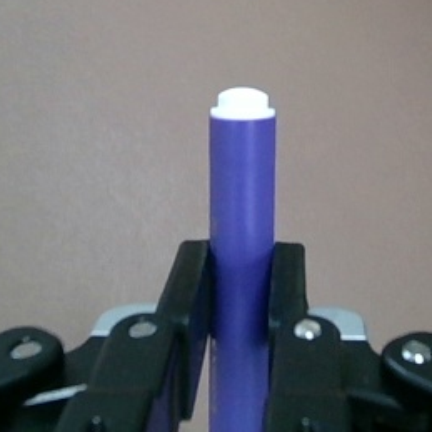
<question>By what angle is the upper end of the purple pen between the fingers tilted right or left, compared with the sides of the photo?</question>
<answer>Right by 1°</answer>
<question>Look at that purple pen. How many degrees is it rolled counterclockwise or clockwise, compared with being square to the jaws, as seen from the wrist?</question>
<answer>Clockwise by 2°</answer>
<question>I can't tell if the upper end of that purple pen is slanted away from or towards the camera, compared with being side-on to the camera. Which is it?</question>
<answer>Towards</answer>
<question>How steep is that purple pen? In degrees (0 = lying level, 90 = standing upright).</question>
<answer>35°</answer>
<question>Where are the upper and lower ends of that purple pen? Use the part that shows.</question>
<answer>(244, 89) and (238, 431)</answer>
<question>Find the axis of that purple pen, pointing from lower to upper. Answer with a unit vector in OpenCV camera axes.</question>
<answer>[0.00, -0.94, -0.33]</answer>
